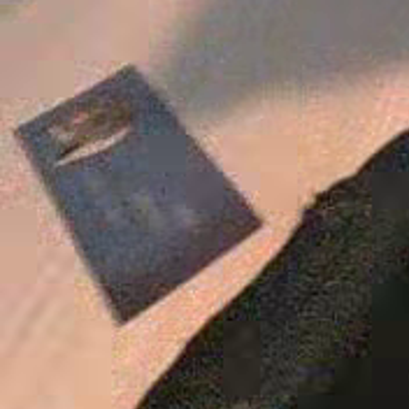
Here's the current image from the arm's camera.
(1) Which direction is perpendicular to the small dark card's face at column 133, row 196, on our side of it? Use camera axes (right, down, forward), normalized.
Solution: (-0.45, -0.68, -0.57)
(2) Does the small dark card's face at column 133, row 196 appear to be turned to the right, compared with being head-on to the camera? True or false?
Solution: False.
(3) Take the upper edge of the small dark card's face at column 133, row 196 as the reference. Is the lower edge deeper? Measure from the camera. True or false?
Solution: False.
